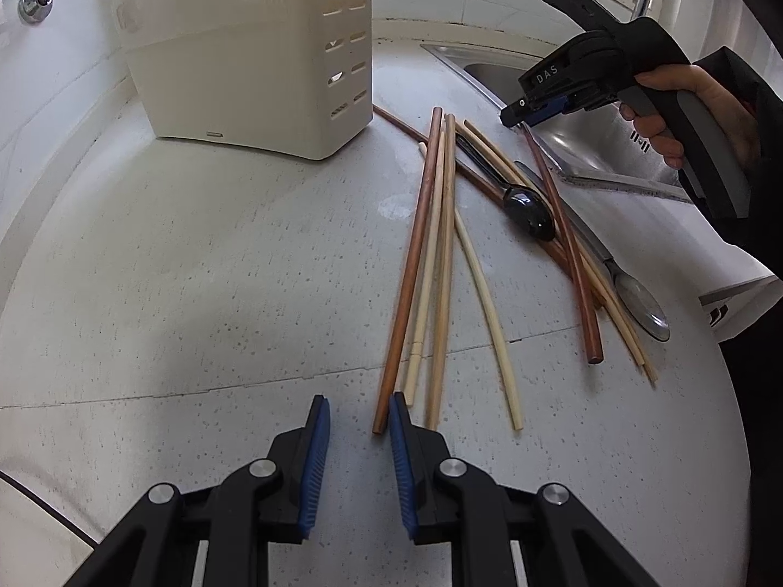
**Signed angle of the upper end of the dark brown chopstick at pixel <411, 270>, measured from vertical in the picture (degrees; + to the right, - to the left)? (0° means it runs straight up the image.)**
11

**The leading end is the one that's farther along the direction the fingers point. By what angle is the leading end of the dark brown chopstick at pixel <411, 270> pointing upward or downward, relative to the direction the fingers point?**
Upward by 50°.

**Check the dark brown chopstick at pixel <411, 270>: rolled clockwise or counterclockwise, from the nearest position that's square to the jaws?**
Clockwise.

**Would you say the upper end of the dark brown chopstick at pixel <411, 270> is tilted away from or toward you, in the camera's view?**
Away from me.

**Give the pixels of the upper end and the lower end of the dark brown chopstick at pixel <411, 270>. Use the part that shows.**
<439, 107> and <376, 433>

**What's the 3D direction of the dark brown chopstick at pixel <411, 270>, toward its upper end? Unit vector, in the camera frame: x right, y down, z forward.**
[0.19, -0.84, 0.51]

